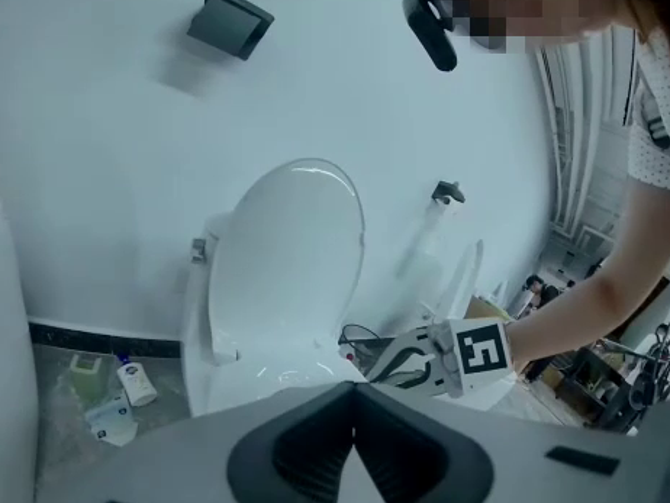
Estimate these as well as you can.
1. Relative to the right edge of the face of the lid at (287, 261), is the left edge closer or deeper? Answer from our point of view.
Closer.
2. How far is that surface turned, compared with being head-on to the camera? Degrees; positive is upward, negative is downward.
-16
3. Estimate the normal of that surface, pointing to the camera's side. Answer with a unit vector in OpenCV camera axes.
(0.58, 0.23, -0.78)
